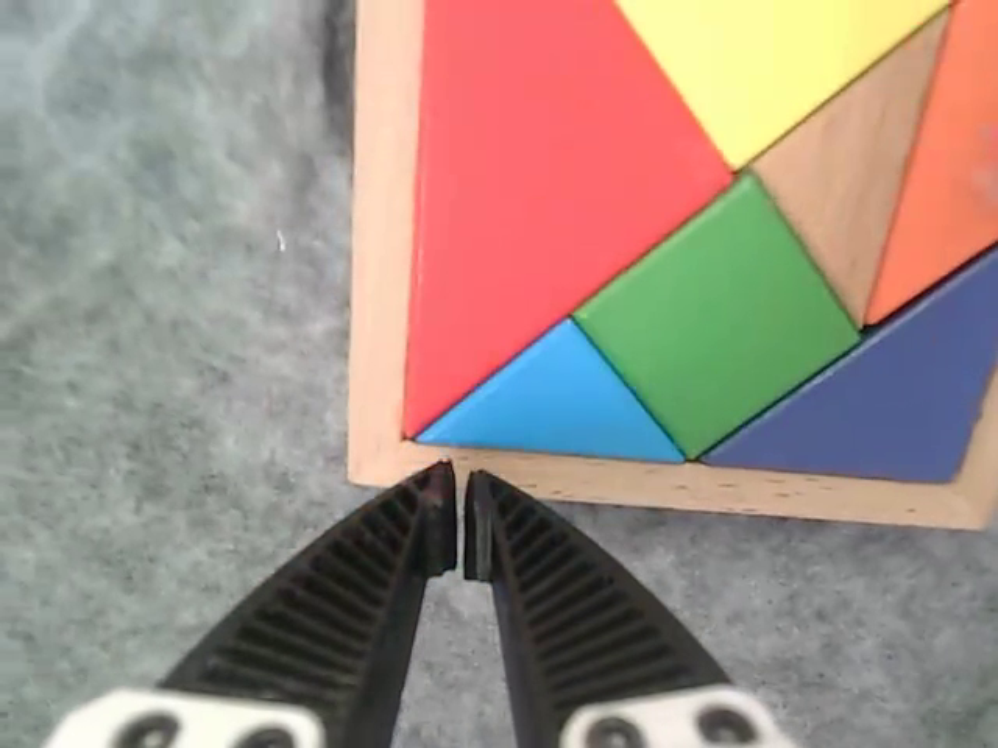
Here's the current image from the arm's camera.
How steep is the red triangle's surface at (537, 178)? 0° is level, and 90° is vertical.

1 degree

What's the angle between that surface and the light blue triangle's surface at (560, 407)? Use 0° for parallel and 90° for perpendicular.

2 degrees

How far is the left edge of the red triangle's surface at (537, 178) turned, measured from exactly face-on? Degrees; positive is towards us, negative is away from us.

4

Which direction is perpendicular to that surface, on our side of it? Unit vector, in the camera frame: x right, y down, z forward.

[0.02, 0.30, -0.95]

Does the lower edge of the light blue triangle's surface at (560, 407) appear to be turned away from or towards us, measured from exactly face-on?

Away

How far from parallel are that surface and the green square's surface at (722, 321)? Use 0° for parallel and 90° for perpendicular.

2 degrees

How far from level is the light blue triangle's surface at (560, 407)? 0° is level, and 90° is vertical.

3 degrees

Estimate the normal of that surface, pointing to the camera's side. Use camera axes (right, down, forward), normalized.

[0.02, 0.32, -0.95]

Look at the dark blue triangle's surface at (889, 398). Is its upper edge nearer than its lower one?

Yes

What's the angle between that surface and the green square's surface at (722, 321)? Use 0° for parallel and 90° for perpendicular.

1 degree

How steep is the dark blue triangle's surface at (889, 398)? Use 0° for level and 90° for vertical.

3 degrees

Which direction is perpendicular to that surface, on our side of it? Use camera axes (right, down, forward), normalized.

[0.06, 0.31, -0.95]

